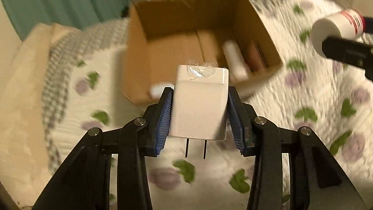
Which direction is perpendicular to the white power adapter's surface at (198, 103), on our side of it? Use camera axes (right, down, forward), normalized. x=-0.06, y=-0.13, z=-0.99
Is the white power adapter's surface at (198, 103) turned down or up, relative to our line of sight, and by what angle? 8 deg up
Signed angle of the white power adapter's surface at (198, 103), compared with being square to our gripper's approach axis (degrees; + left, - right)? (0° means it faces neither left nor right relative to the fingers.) 0
